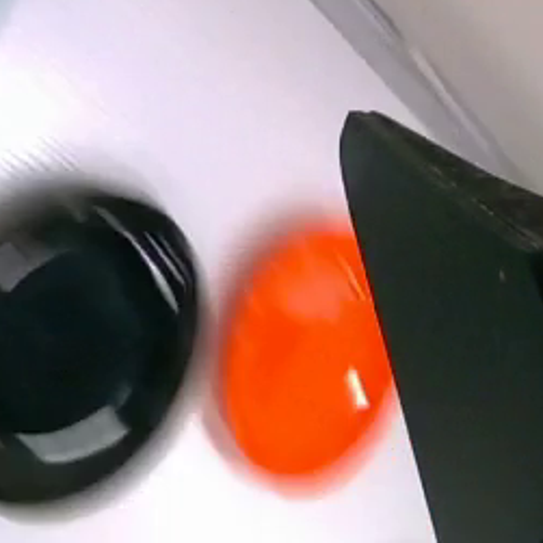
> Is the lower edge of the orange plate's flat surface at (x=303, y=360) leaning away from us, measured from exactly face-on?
Yes
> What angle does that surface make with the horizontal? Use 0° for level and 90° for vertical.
1 degree
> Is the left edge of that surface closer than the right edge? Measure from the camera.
Yes
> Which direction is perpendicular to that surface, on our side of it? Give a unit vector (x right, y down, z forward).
x=0.70, y=0.24, z=-0.68
